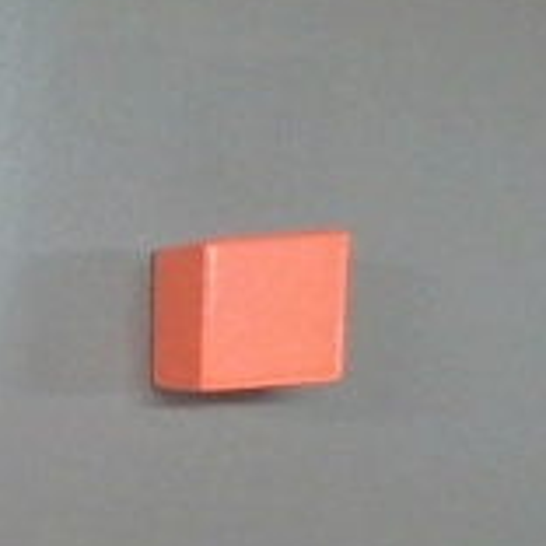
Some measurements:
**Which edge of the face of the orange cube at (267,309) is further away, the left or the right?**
right

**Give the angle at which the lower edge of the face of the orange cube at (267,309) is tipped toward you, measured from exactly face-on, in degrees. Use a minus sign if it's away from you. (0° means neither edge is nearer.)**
-2

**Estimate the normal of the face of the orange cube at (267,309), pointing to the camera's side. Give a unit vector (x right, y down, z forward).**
[0.37, 0.02, -0.93]

